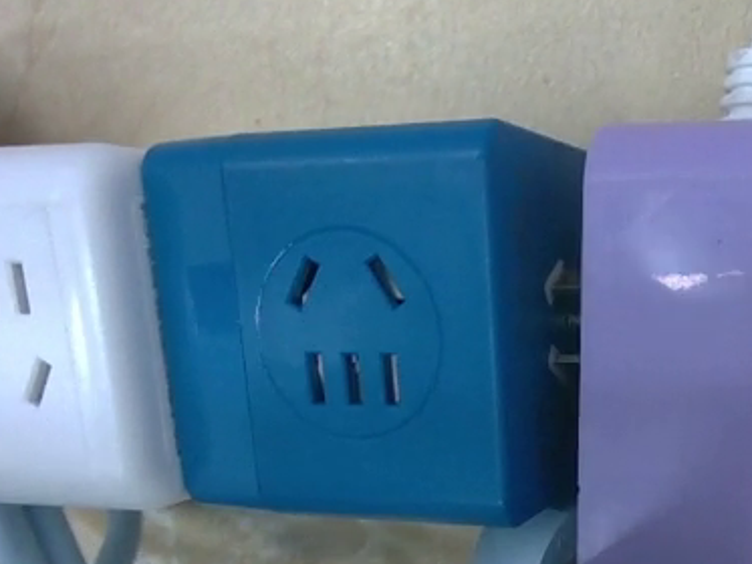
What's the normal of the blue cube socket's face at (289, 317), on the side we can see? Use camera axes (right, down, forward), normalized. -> (-0.50, 0.04, -0.86)
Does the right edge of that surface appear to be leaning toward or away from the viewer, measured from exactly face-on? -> toward
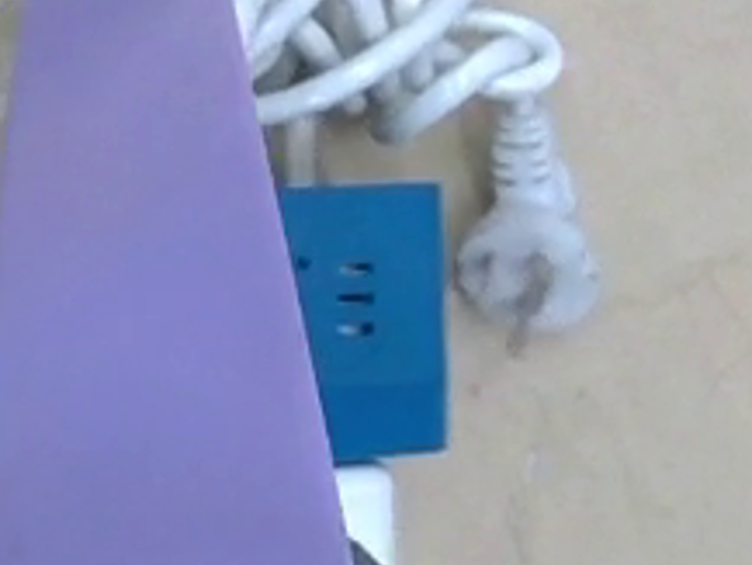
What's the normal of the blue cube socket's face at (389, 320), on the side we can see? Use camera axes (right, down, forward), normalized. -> (0.44, 0.05, -0.90)
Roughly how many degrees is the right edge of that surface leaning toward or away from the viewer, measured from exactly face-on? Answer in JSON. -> {"direction": "away", "degrees": 26}
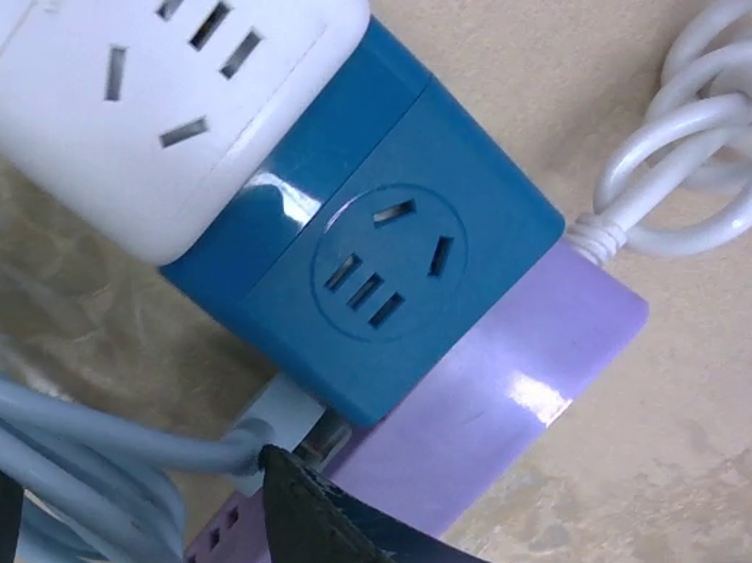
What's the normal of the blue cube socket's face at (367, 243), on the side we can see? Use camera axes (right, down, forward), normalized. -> (0.46, 0.26, -0.85)
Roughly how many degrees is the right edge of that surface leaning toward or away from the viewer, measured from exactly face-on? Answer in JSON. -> {"direction": "away", "degrees": 27}
